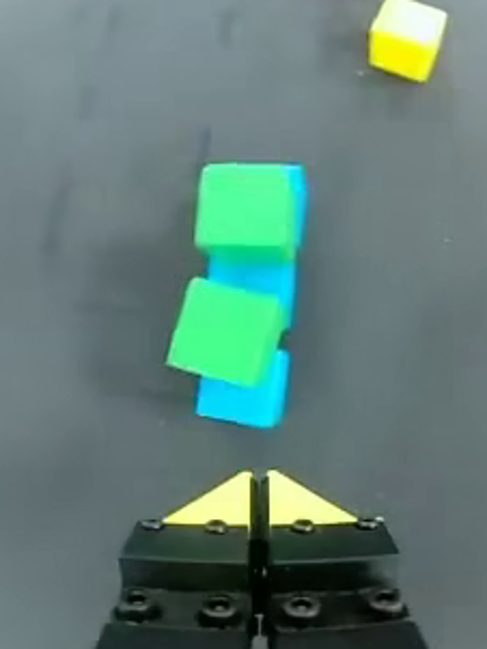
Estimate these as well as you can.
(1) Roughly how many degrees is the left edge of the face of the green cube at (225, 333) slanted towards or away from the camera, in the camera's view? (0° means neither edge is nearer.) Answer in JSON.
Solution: {"direction": "away", "degrees": 12}
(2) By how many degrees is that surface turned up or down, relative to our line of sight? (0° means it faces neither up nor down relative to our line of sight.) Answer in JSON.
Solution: {"direction": "up", "degrees": 6}
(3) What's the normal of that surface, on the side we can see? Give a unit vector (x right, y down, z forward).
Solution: (-0.17, -0.12, -0.98)
